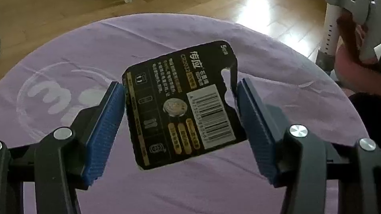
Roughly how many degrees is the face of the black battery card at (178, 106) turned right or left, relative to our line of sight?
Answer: 10 degrees left
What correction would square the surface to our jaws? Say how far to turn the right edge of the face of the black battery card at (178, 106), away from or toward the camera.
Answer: turn it 10 degrees away from the camera
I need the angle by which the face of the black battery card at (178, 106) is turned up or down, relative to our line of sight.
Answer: 22 degrees up
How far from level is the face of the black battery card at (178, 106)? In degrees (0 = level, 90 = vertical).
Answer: 21 degrees
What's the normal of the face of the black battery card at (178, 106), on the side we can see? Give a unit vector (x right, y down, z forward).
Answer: (-0.13, -0.37, -0.92)
